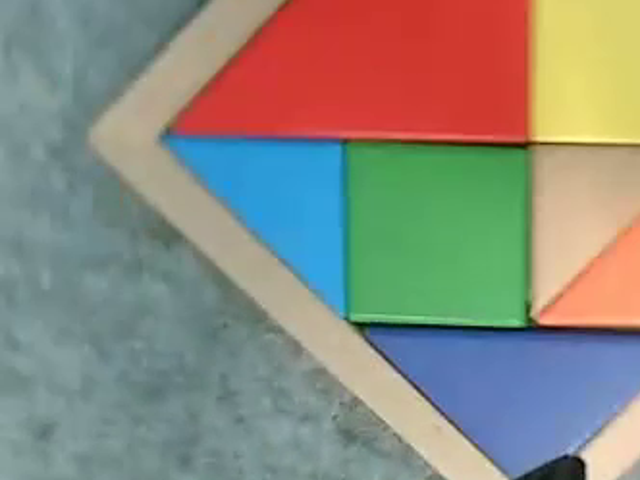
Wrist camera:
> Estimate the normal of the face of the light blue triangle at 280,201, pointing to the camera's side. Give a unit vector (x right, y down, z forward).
(-0.31, 0.14, -0.94)
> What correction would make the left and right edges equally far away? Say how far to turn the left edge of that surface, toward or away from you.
Turn it 20 deg toward me.
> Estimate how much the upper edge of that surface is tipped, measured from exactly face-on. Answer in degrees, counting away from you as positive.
-6
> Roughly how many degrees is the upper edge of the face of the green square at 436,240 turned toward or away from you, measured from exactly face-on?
7 deg toward.
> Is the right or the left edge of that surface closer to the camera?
Right.
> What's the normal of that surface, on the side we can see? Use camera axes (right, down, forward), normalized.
(-0.31, 0.12, -0.94)
